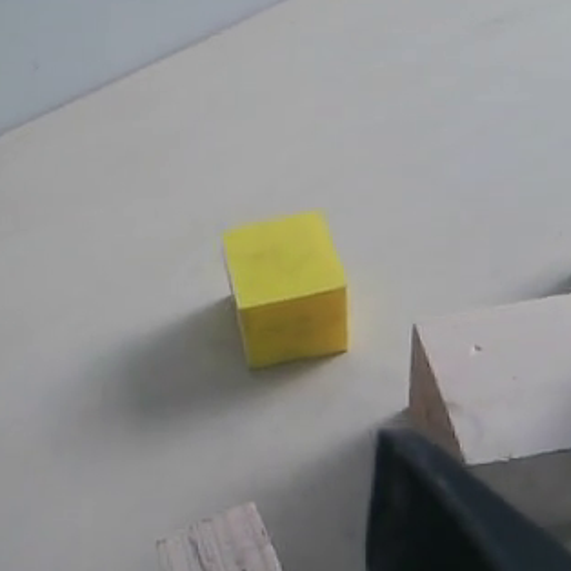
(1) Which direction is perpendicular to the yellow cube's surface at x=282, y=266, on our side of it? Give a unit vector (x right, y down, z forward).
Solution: x=-0.08, y=-0.62, z=-0.78
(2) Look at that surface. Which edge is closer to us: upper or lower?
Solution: The lower edge
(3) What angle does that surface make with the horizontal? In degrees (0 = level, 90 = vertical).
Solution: 1°
